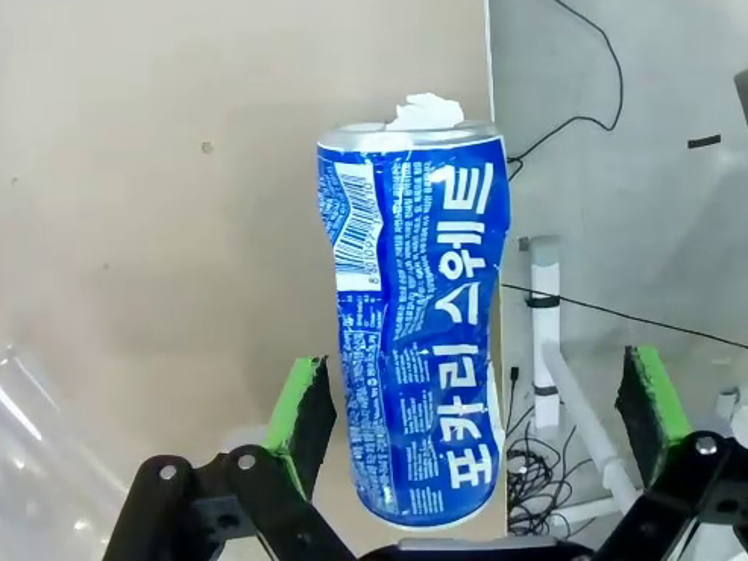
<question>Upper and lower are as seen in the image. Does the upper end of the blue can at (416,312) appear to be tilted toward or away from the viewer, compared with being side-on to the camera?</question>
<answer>toward</answer>
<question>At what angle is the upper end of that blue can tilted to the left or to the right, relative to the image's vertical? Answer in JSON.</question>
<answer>{"direction": "left", "degrees": 3}</answer>
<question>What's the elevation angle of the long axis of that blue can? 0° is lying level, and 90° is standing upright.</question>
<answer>0°</answer>
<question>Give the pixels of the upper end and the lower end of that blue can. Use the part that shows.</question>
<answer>(408,95) and (429,528)</answer>
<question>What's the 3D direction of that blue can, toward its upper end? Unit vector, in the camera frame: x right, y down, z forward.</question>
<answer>[-0.06, -0.93, -0.37]</answer>
